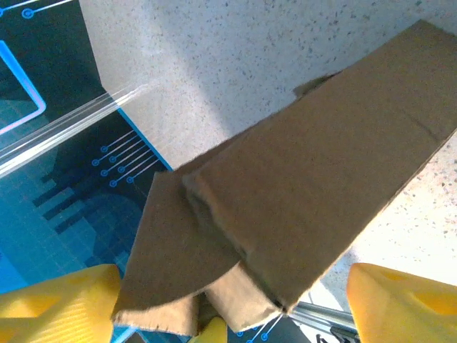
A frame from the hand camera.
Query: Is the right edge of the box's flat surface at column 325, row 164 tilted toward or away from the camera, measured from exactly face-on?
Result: away from the camera
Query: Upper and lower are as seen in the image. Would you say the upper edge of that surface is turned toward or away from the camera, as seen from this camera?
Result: away from the camera
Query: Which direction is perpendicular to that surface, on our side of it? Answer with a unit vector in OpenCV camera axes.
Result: [0.08, -0.48, -0.88]
